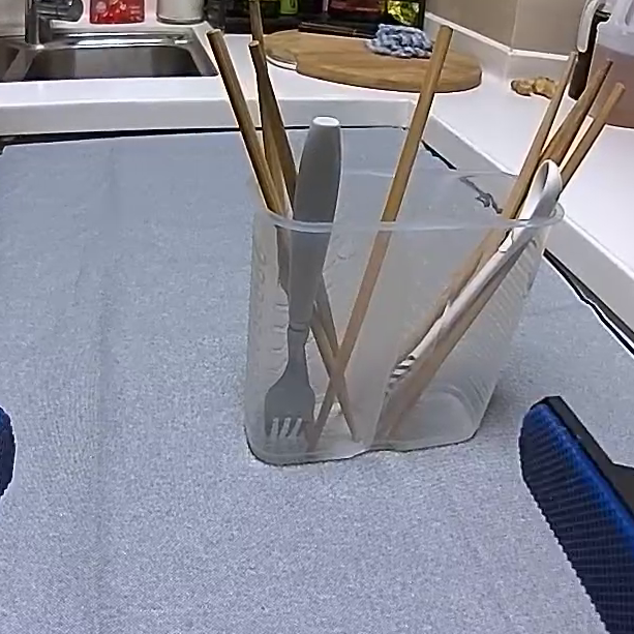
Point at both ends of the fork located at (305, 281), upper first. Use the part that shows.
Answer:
(325, 117) and (284, 445)
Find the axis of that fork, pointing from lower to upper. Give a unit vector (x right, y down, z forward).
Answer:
[0.11, -0.77, -0.63]
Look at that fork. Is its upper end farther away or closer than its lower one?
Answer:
closer
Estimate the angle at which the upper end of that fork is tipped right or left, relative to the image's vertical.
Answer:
7 degrees right
